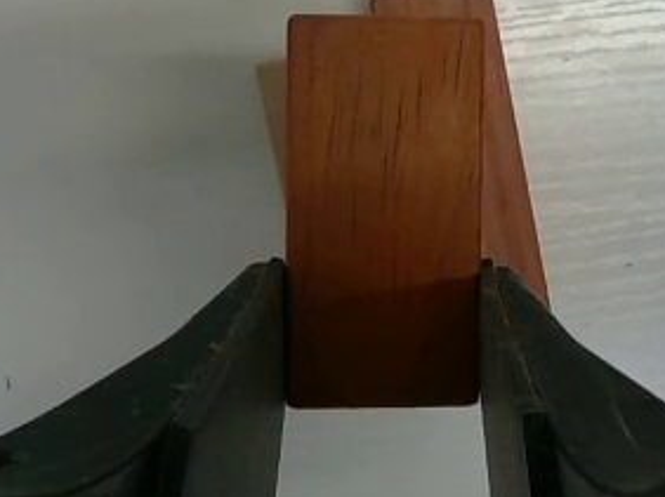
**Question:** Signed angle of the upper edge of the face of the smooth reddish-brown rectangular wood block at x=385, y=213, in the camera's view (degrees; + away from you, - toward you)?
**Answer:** -5

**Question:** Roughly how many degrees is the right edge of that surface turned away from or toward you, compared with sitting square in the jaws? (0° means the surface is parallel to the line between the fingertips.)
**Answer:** 3° away.

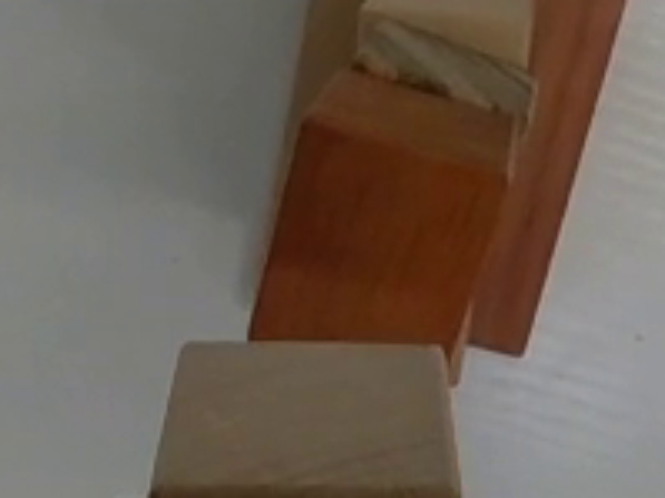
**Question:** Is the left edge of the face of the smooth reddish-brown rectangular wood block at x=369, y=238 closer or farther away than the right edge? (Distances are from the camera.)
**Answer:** Farther away.

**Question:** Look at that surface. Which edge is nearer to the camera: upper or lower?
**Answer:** Upper.

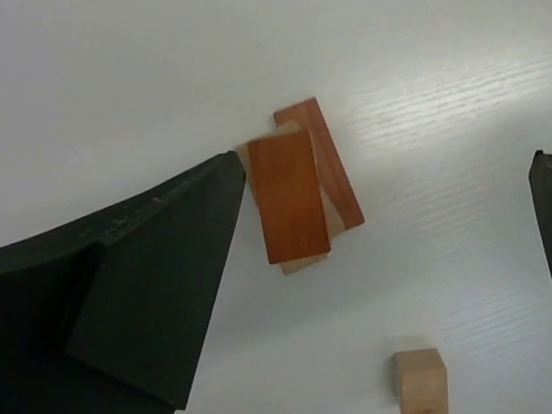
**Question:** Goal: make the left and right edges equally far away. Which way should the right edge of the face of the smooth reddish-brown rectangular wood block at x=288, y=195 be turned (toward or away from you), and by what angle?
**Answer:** Turn it 8° away from me.

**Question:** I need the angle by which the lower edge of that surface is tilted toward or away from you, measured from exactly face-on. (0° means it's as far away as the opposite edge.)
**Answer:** 5° away.

